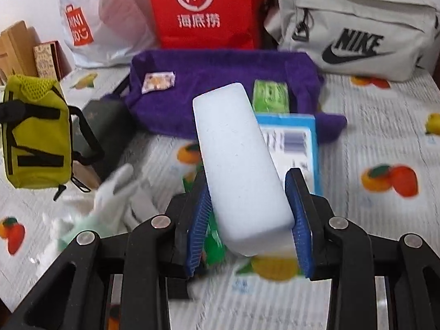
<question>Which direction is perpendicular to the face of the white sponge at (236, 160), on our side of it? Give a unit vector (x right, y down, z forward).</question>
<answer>x=-0.31, y=-0.43, z=-0.85</answer>
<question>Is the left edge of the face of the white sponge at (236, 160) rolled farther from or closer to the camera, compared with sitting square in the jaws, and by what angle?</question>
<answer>13 degrees farther from the camera</answer>
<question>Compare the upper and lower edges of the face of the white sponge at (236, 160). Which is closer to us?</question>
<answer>the lower edge</answer>
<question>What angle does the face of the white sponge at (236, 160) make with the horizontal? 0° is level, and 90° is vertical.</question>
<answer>16 degrees</answer>
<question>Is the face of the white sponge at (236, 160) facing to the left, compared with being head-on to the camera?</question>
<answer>yes</answer>
